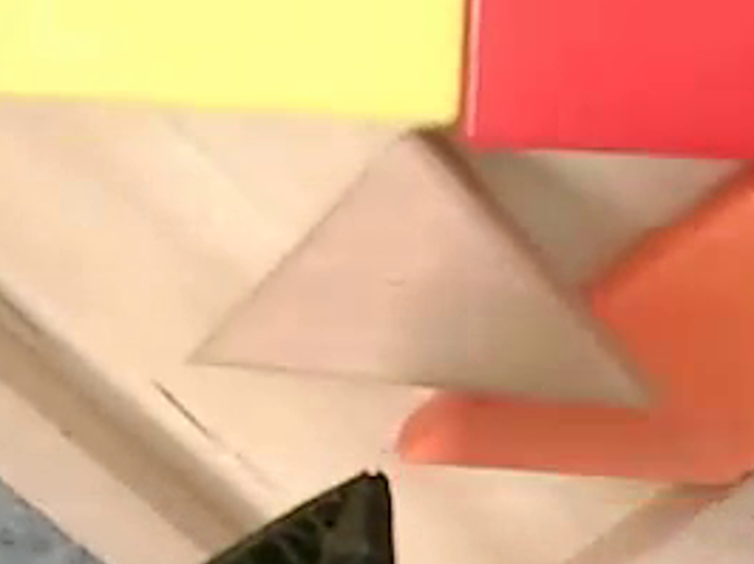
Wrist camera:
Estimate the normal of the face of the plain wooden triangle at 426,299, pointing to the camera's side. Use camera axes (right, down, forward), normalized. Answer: x=-0.19, y=0.37, z=-0.91
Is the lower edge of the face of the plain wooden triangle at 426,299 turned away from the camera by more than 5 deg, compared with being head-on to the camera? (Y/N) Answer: Y
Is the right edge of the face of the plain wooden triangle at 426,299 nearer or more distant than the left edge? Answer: Nearer.
